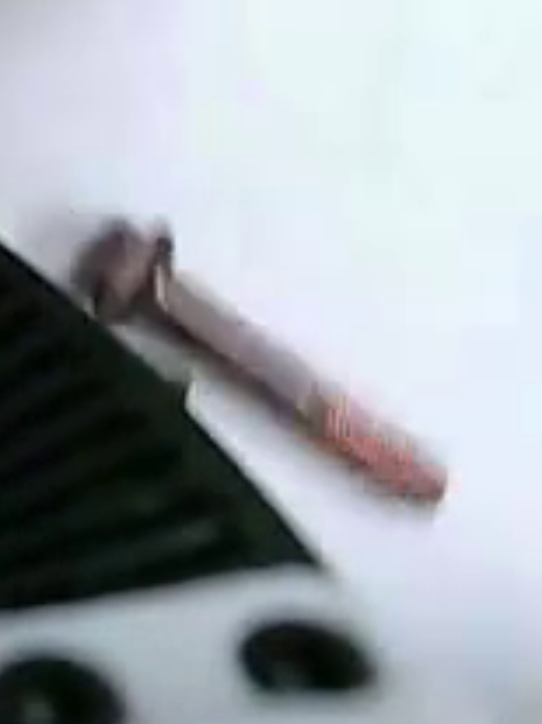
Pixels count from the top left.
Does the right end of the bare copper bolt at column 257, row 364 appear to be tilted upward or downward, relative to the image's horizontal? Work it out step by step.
Ends: right column 441, row 498; left column 91, row 243
Result: down

